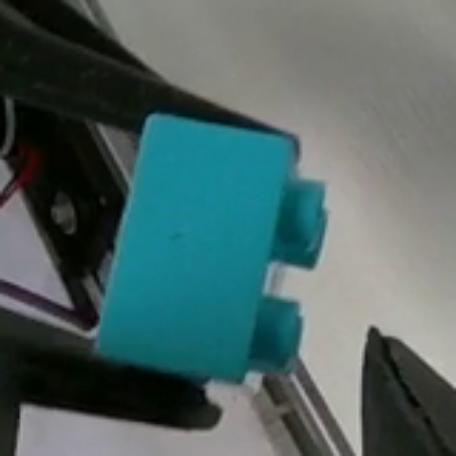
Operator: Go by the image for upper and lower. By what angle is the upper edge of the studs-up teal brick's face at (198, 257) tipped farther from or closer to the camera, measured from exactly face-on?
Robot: Farther by 7°
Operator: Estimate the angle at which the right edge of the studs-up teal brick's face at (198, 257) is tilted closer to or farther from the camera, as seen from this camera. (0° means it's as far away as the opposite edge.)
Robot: Closer by 5°
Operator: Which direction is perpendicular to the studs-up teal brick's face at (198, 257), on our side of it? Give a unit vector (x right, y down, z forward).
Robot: x=-0.07, y=-0.14, z=-0.99
